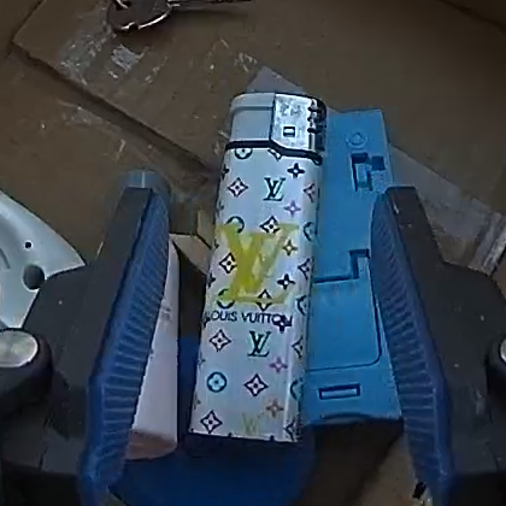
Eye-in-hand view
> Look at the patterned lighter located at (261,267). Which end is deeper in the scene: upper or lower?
upper
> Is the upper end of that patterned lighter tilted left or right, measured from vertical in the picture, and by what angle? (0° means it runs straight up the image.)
right by 6°
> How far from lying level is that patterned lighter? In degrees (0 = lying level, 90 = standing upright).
4°
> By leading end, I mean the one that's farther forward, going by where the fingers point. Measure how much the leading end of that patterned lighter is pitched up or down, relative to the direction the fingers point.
up by 41°
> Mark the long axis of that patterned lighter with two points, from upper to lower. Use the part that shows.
(279,94) and (241,440)
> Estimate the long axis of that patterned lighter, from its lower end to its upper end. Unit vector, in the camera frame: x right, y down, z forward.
[0.11, -0.96, 0.27]
